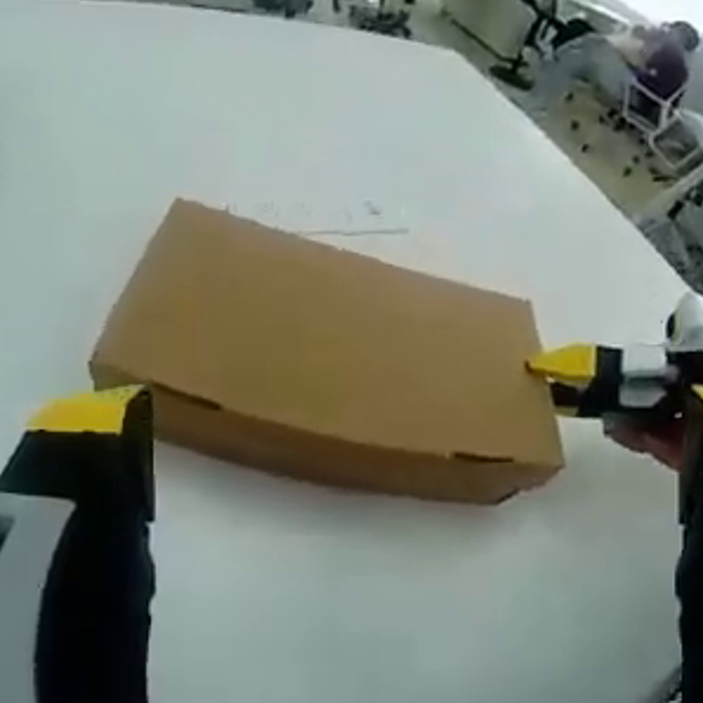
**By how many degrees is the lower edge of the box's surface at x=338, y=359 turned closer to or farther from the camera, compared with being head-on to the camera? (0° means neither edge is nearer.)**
33° closer to the camera

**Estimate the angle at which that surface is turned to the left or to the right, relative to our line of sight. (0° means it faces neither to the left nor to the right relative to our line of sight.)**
18° to the right

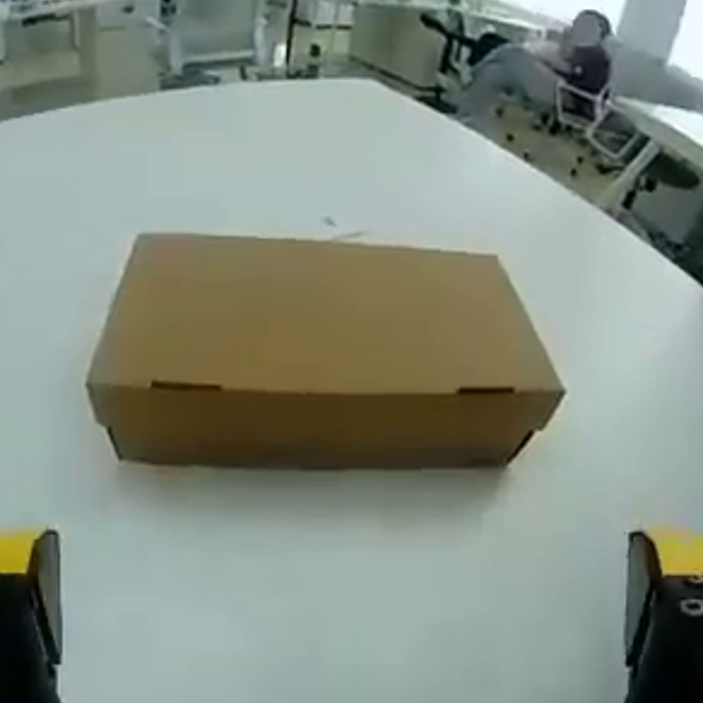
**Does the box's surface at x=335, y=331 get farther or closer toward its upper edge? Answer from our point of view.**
Farther

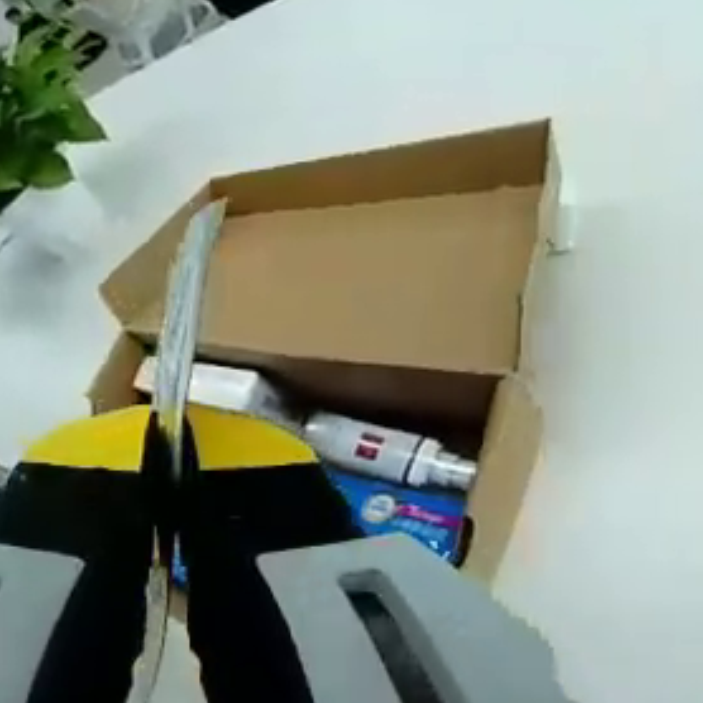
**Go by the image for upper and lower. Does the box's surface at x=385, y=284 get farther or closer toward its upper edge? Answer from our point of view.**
Farther

